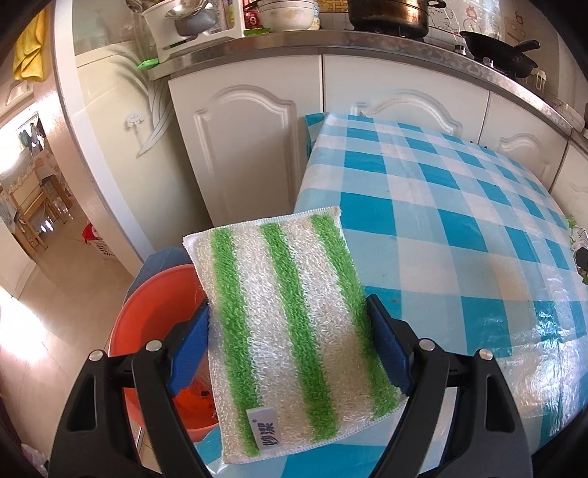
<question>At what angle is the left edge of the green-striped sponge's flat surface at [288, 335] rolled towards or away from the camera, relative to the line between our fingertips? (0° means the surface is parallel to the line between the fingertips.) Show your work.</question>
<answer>Normal (right, down, forward): x=0.10, y=-0.54, z=-0.83
Line between the fingertips: x=1.00, y=0.01, z=0.03
Result: 4 degrees towards the camera.</answer>
